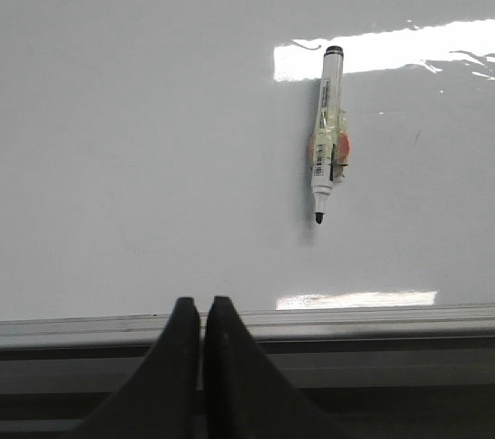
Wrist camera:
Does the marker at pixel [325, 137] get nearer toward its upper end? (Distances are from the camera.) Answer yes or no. No
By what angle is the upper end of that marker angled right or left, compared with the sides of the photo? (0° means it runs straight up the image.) 5 degrees right
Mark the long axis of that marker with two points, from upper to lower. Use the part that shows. [334, 46] and [318, 223]
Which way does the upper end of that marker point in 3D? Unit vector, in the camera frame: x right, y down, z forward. (0.12, -0.97, 0.21)
